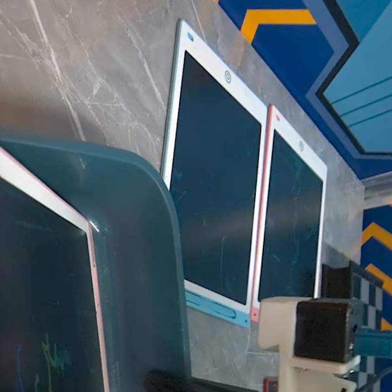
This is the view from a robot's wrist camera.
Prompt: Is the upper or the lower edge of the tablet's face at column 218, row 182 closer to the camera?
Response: lower

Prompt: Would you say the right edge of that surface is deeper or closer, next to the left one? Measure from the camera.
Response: deeper

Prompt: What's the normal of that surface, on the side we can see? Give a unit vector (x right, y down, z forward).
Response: (0.81, -0.22, -0.54)

